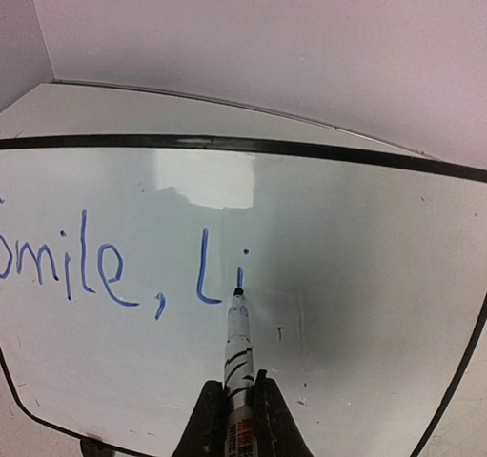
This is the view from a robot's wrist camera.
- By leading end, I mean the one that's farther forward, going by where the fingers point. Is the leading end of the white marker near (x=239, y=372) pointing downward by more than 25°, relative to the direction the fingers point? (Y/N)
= N
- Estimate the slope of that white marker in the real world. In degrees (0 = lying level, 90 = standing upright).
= 38°
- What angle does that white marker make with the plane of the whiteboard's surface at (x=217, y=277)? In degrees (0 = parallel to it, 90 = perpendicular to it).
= 82°
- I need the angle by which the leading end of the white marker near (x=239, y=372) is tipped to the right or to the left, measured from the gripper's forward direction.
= 0°
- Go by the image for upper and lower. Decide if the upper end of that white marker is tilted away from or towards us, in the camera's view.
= away
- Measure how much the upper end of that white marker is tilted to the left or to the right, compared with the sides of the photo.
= 1° left
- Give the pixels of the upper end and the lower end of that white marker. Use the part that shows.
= (x=238, y=288) and (x=240, y=456)
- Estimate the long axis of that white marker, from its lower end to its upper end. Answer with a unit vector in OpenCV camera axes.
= [-0.02, -0.20, 0.98]
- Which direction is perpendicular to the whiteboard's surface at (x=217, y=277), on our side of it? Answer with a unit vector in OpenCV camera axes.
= [-0.11, 0.26, -0.96]
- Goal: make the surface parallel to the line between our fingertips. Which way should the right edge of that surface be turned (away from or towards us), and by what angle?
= turn it 8° away from us
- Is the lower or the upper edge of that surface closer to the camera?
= upper
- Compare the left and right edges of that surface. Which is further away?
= left
